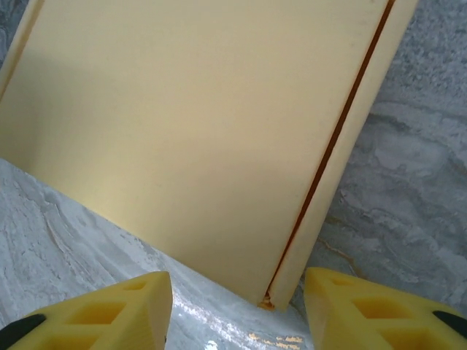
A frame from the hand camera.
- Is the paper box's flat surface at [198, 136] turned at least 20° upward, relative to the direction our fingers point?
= yes
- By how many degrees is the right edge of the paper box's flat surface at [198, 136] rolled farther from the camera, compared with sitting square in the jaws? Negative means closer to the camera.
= -18
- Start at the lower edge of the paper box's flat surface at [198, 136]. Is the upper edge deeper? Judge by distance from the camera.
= yes
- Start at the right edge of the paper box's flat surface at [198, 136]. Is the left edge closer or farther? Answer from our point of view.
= farther
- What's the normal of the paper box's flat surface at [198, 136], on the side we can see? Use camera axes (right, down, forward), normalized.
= [-0.31, -0.10, -0.94]
